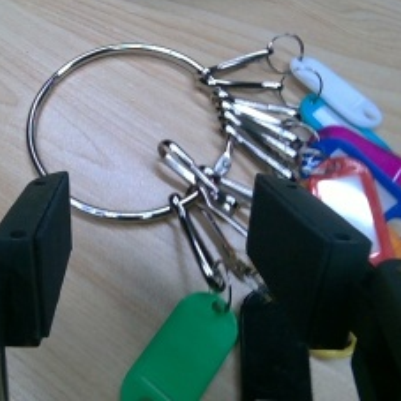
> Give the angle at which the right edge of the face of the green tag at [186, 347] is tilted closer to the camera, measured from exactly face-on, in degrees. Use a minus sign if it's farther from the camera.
-12
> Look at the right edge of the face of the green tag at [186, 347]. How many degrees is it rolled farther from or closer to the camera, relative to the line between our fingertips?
3 deg farther
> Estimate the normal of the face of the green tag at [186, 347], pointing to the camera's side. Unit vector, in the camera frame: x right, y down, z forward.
(0.24, -0.41, -0.88)
